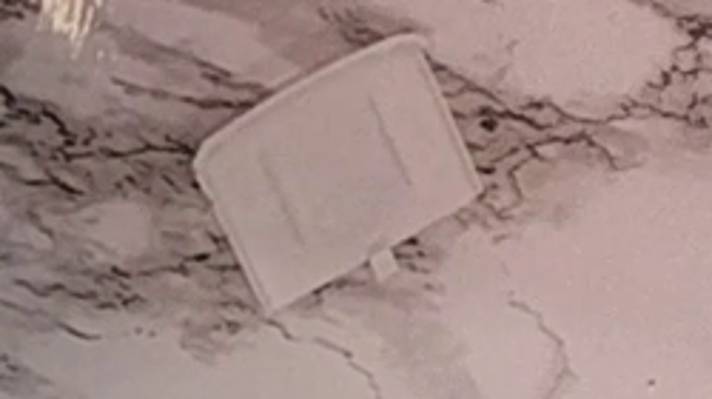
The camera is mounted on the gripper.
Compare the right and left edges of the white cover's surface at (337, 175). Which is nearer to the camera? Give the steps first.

Normal (right, down, forward): (0.32, 0.12, -0.94)
Result: left

